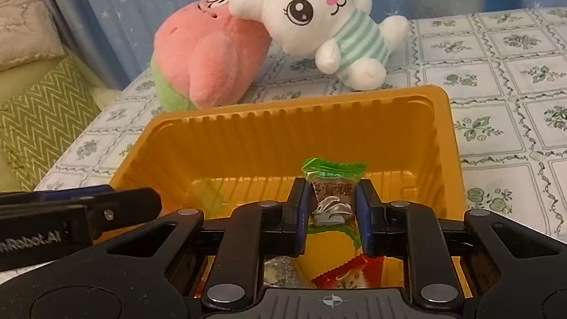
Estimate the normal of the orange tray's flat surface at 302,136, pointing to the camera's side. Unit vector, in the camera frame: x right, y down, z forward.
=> x=-0.30, y=0.53, z=-0.79
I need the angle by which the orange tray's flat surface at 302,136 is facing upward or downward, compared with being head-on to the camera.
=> 30° down
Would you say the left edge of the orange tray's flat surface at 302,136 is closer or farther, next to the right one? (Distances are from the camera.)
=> Farther
